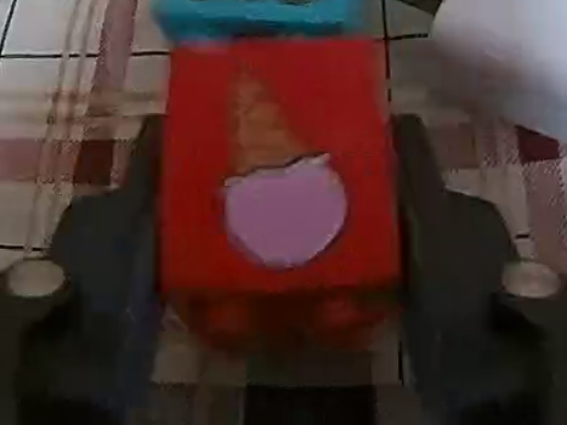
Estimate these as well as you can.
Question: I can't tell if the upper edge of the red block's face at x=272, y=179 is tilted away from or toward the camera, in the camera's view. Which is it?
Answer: Away from the camera

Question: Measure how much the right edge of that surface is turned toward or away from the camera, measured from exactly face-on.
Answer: Toward the camera by 3 degrees

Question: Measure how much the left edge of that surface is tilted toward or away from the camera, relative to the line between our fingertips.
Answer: Away from the camera by 3 degrees

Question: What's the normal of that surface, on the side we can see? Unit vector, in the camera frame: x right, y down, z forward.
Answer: x=-0.03, y=-0.35, z=-0.93

